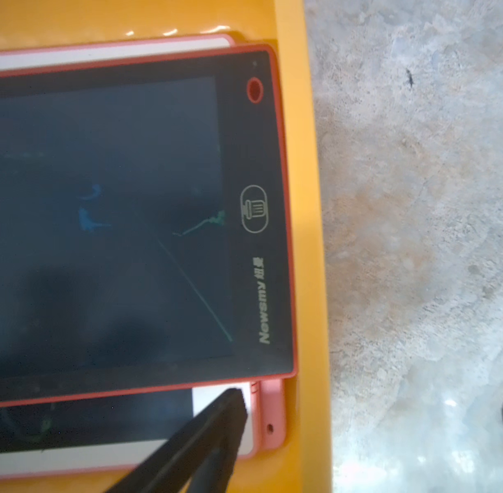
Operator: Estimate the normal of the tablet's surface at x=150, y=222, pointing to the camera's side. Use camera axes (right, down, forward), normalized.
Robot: x=-0.40, y=0.03, z=-0.91
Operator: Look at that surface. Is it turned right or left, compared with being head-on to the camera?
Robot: left
